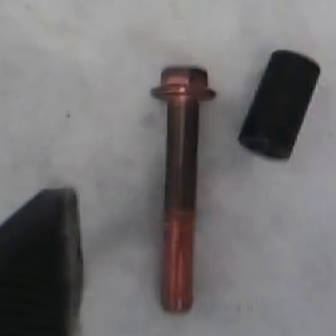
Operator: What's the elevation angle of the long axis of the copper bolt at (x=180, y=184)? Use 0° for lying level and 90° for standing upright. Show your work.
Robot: Ends: upper (x=185, y=67); lower (x=175, y=312)
Axis, lower to upper (right, down, forward): x=0.03, y=-1.00, z=0.01
Up: x=0.21, y=-0.11, z=-0.97
Result: 7°
